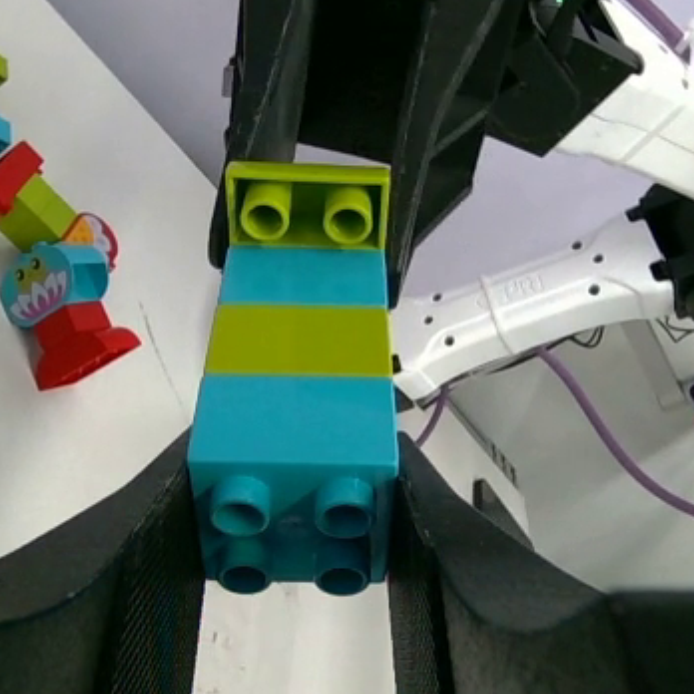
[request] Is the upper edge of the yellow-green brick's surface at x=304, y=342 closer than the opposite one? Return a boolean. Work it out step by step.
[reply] Normal (right, down, forward): x=0.01, y=-0.73, z=-0.68
Result: false
